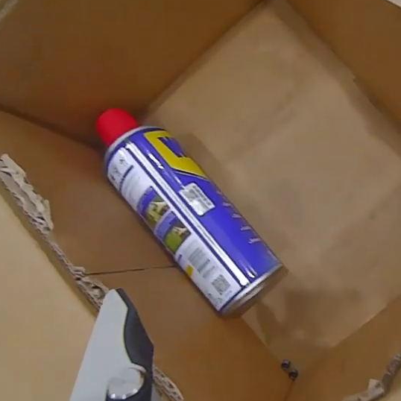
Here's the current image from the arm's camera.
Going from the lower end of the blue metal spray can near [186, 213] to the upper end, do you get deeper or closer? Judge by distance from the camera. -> deeper
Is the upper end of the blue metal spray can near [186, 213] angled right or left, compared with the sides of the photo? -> left
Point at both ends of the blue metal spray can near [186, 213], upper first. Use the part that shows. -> [105, 111] and [254, 299]
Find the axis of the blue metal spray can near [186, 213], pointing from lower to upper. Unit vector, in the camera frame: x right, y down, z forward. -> x=-0.56, y=-0.74, z=0.37
